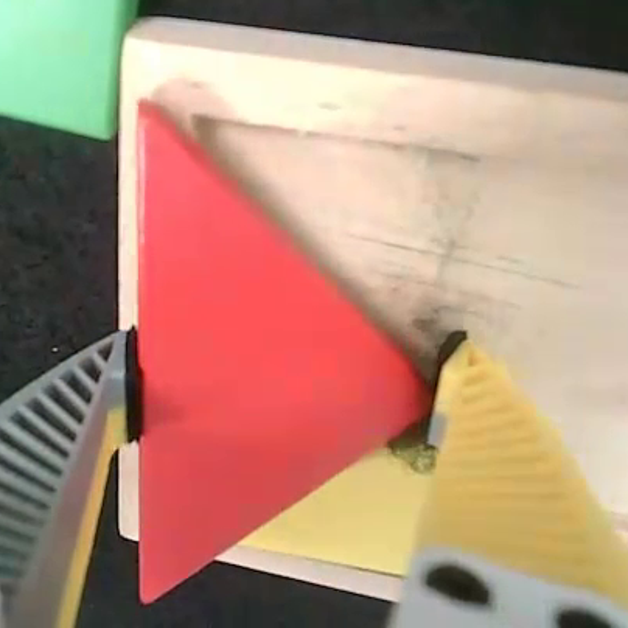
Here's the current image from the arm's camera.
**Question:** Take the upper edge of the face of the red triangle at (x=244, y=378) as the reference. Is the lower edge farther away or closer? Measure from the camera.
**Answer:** farther away

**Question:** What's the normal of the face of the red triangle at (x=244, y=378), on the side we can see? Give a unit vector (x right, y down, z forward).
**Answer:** x=0.18, y=0.50, z=-0.85

